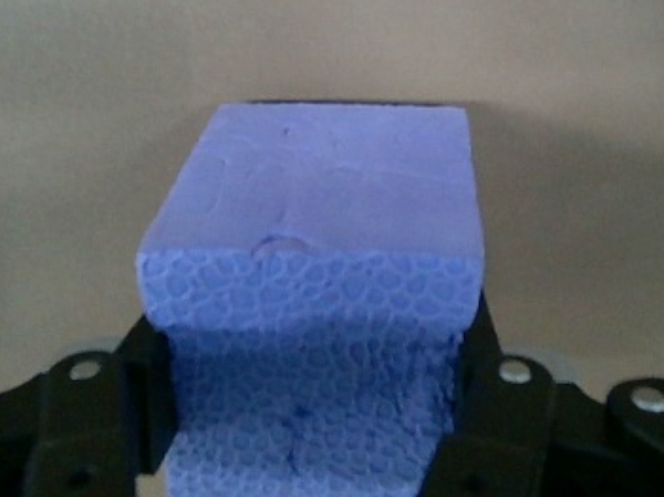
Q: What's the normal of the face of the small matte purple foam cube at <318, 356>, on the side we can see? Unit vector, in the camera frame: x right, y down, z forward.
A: x=-0.04, y=0.56, z=-0.83
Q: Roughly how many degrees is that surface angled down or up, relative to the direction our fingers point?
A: down by 14 deg
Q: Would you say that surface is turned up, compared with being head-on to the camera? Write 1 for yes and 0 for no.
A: 0
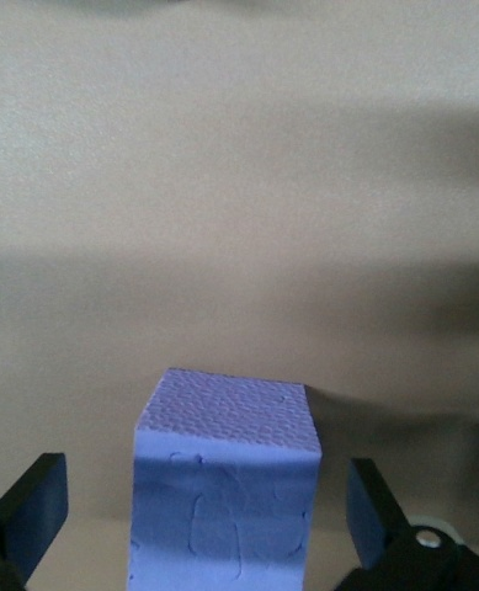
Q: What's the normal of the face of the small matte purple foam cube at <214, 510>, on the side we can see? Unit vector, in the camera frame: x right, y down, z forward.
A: x=-0.02, y=0.16, z=-0.99
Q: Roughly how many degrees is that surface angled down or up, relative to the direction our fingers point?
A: down by 5 deg
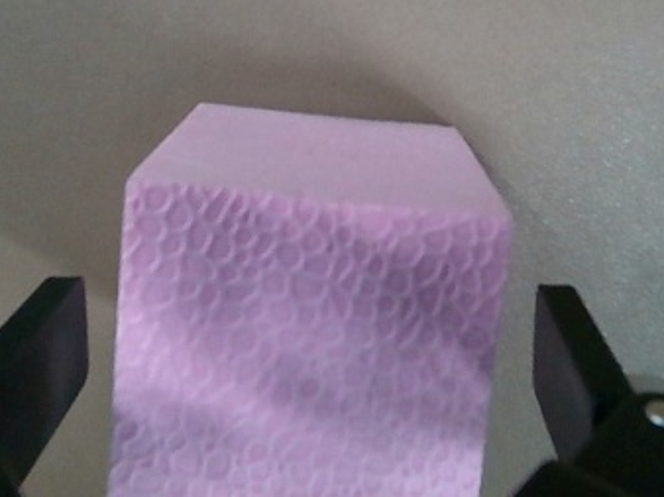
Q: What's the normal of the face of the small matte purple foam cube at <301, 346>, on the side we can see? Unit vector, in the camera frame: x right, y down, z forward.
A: x=0.03, y=0.32, z=-0.95
